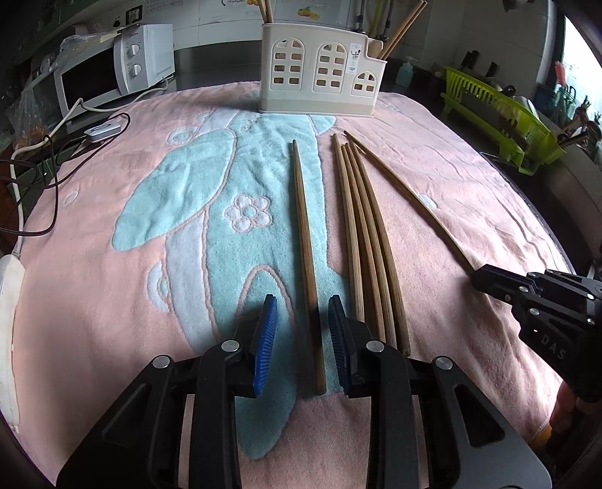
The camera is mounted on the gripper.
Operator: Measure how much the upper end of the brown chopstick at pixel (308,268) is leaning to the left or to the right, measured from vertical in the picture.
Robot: 6 degrees left
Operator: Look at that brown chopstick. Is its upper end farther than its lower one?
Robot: yes
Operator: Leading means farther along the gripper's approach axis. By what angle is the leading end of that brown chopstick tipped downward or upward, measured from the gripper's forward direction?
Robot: 38 degrees up
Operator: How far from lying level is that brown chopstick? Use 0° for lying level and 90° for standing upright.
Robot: 1 degree
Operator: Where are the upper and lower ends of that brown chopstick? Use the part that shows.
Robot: (294,140) and (321,394)
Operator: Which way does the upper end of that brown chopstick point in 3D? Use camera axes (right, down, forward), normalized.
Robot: x=-0.08, y=-0.81, z=0.59
